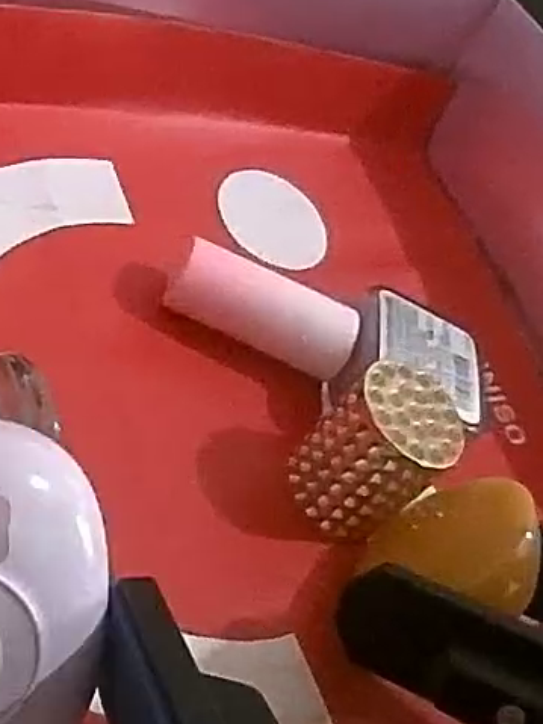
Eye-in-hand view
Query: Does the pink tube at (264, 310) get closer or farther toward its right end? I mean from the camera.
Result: Farther
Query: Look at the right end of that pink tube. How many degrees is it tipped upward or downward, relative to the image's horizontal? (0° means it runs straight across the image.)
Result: Downward by 26 degrees
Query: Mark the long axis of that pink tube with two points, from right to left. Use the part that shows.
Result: (351, 354) and (175, 267)
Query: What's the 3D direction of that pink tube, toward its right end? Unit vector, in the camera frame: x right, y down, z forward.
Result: x=0.88, y=0.42, z=0.24
